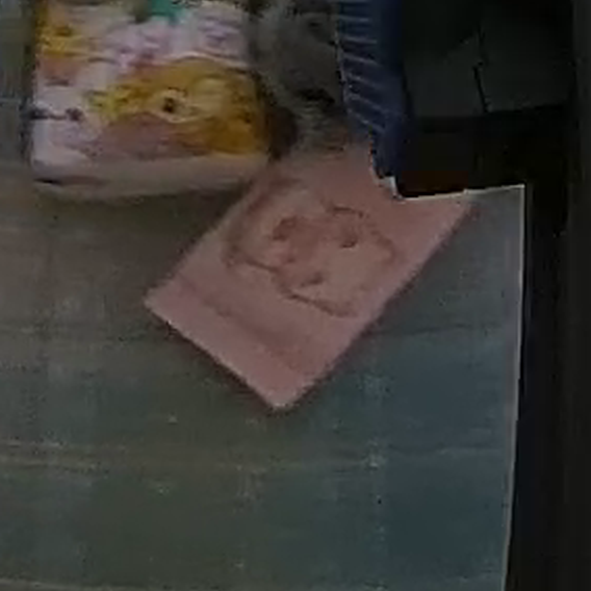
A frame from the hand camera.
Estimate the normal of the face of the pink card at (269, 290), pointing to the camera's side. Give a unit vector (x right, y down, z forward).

[-0.09, -0.13, -0.99]

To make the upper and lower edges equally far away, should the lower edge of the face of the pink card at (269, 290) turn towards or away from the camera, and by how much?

turn it 8° away from the camera

